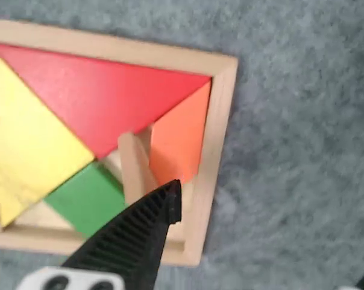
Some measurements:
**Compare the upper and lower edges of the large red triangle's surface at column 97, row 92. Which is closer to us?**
Upper

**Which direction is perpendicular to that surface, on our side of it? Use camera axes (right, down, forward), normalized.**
x=-0.03, y=0.31, z=-0.95

